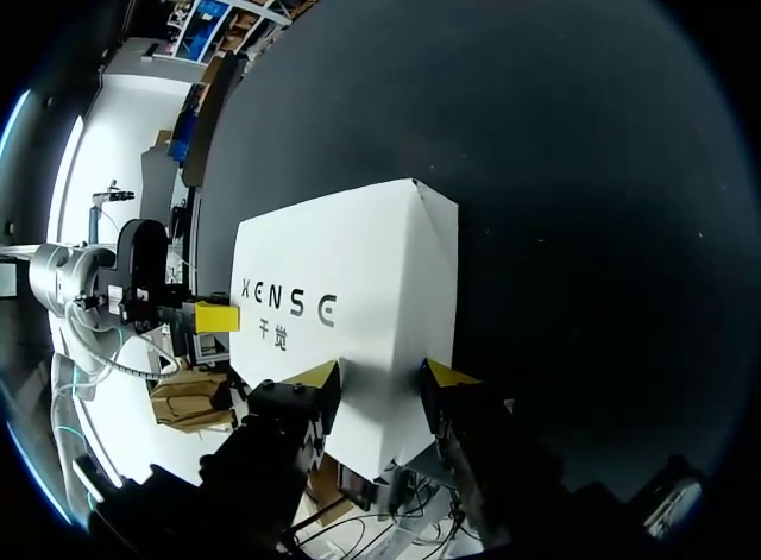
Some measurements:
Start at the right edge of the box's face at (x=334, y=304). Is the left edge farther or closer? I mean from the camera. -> Farther
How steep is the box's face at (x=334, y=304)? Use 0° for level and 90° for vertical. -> 4 deg
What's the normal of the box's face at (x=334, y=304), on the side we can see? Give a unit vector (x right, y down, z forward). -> [-0.61, -0.07, -0.79]
